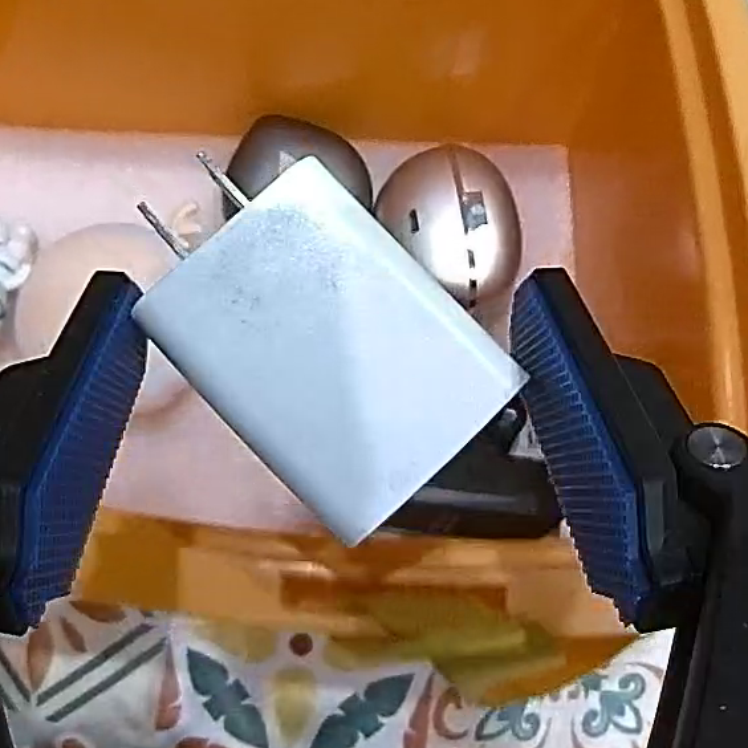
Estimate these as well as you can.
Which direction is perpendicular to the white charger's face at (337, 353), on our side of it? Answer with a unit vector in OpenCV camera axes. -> x=0.02, y=-0.03, z=-1.00
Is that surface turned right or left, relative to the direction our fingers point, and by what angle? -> left by 3 deg
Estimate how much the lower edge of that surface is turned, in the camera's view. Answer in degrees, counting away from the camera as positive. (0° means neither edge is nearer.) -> -3
